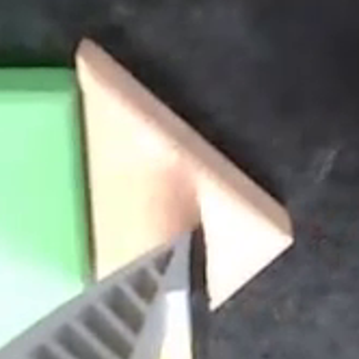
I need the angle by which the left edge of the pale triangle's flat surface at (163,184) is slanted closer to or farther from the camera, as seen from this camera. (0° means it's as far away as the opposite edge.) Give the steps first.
Normal (right, down, forward): (-0.04, 0.50, -0.86)
Result: Farther from the camera by 4 degrees.

